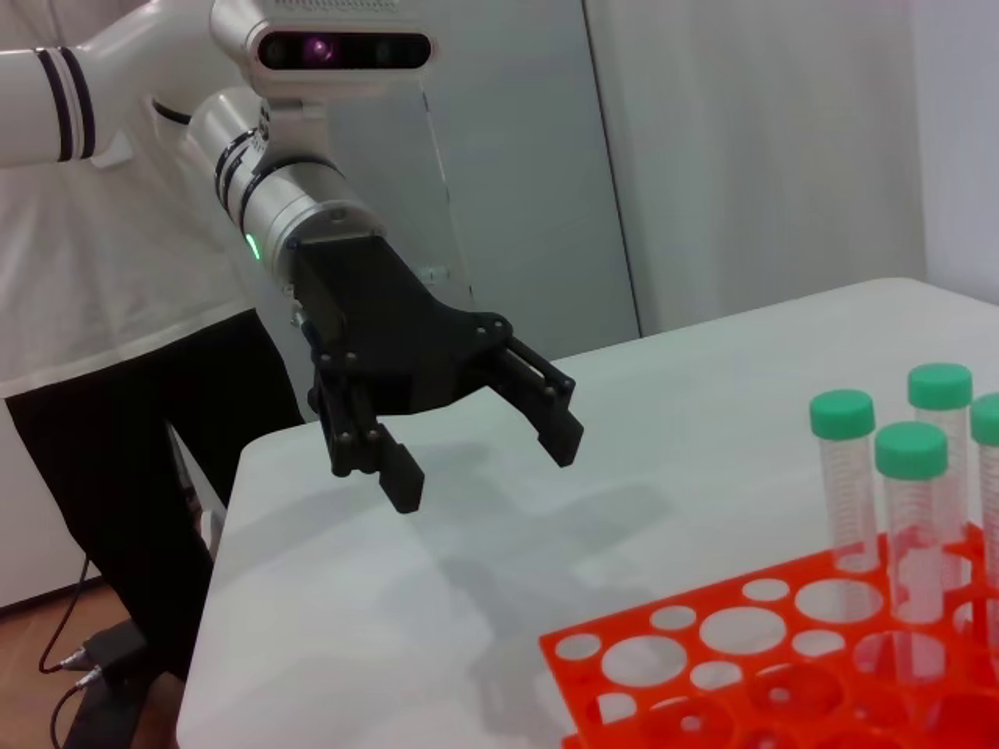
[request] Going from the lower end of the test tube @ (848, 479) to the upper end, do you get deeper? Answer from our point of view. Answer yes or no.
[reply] No
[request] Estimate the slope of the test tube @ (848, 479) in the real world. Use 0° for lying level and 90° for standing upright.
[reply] 82°
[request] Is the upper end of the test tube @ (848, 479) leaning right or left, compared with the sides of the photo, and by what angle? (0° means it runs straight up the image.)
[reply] Left by 5°
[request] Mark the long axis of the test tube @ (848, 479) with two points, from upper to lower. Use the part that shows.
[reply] (840, 390) and (857, 572)
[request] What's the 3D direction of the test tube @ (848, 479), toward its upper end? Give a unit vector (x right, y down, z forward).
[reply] [-0.24, -0.86, -0.44]
